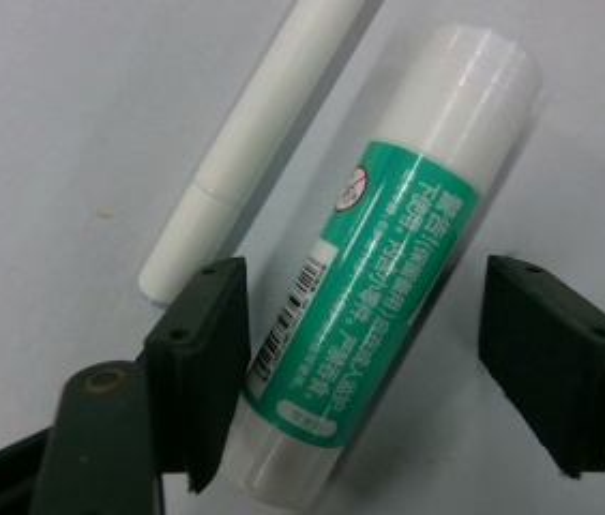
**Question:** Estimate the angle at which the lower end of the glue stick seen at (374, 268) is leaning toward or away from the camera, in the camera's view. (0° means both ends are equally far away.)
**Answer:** away by 2°

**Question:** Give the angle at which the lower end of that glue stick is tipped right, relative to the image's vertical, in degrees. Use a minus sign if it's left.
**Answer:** -27

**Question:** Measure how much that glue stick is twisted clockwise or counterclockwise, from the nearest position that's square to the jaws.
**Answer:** clockwise by 27°

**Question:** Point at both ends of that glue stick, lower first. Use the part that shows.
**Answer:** (257, 497) and (494, 33)

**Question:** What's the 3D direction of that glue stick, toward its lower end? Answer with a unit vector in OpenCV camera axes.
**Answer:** (-0.44, 0.89, 0.08)

